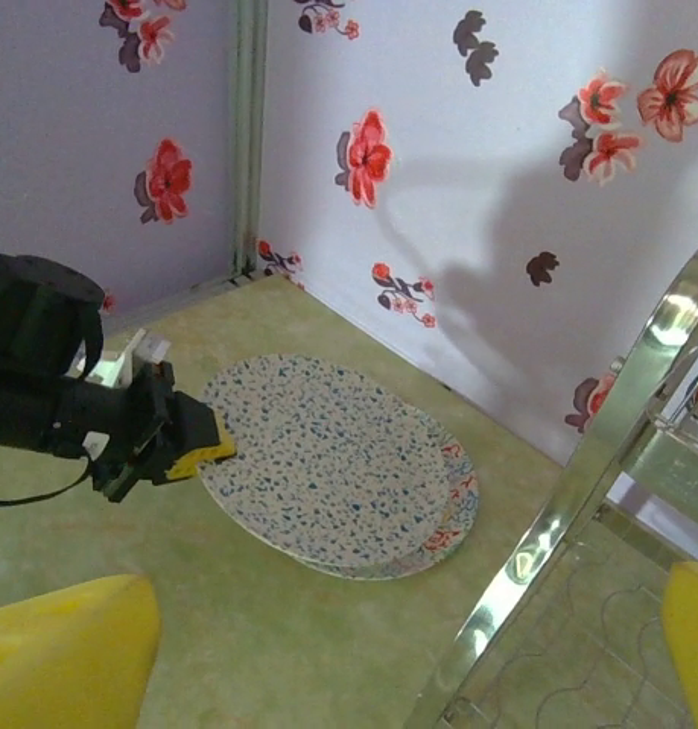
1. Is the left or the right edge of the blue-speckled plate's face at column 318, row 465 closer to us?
left
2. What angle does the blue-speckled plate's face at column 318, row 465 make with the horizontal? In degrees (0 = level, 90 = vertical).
16 degrees
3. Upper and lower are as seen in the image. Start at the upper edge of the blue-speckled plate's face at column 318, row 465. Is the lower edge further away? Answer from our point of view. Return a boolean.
false
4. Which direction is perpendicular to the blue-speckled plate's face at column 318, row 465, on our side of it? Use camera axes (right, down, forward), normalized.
[0.39, -0.68, -0.62]
